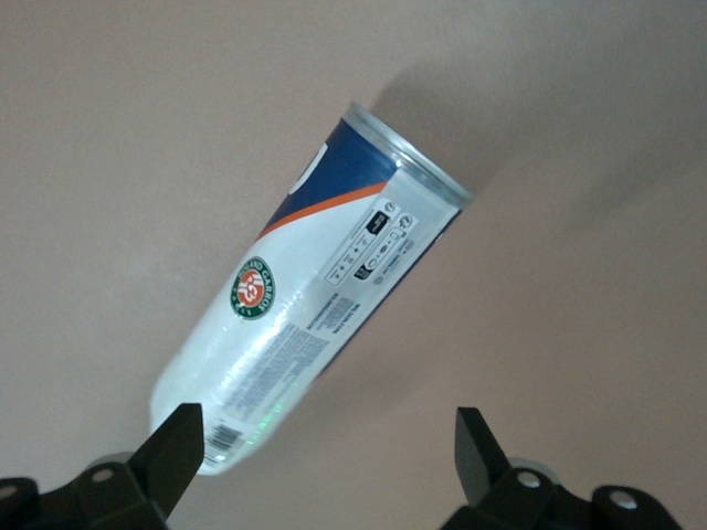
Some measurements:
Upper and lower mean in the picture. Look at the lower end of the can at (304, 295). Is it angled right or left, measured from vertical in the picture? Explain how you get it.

Ends: lower (180, 458); upper (416, 148)
Result: Left

